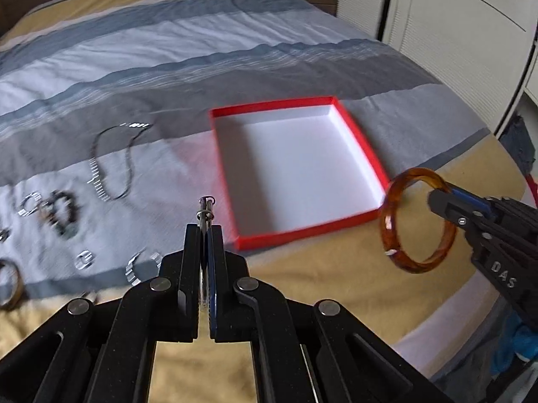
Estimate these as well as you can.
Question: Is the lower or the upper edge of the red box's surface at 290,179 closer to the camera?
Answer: the lower edge

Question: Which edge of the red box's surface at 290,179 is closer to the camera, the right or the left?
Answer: the left edge

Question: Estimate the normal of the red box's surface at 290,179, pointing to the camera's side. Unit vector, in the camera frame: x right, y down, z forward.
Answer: x=0.12, y=-0.50, z=-0.86

